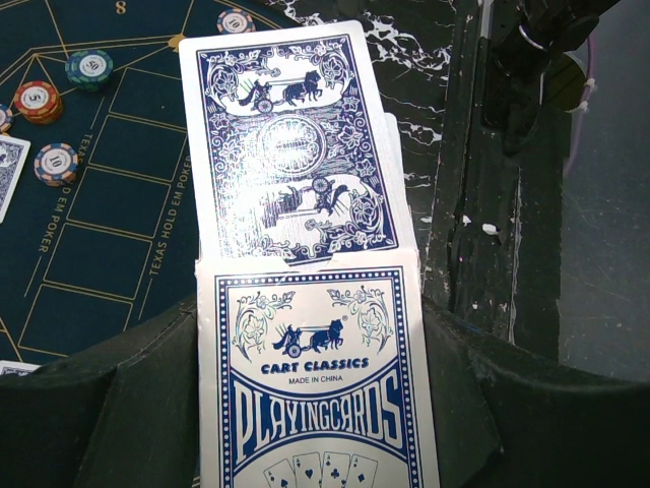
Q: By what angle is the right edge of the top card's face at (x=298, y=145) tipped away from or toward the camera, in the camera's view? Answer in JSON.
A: {"direction": "none", "degrees": 0}
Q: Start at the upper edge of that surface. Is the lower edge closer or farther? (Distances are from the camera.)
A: Closer.
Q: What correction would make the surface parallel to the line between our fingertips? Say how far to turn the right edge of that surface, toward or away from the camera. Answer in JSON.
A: {"turn": "toward", "degrees": 2}
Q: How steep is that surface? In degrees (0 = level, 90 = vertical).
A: 4 degrees.
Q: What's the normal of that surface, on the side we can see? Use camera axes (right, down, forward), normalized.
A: (0.06, -0.25, -0.97)
